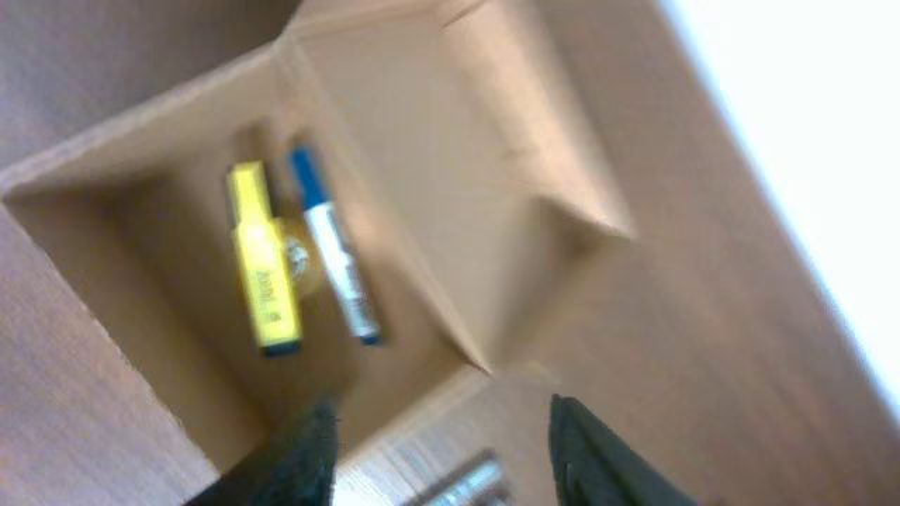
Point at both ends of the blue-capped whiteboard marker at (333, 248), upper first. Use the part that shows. (295, 147) and (370, 346)
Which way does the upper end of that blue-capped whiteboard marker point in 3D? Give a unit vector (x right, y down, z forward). [-0.31, -0.93, -0.17]
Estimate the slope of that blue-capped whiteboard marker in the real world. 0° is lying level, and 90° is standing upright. 1 degree.
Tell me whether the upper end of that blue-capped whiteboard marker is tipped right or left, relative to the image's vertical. Left.
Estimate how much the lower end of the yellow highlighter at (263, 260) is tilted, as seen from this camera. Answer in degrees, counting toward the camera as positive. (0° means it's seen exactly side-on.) -6
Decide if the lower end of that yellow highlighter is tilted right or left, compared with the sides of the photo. Right.
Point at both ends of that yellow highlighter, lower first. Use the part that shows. (281, 355) and (244, 163)
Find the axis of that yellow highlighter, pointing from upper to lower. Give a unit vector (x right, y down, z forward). [0.13, 0.98, 0.14]
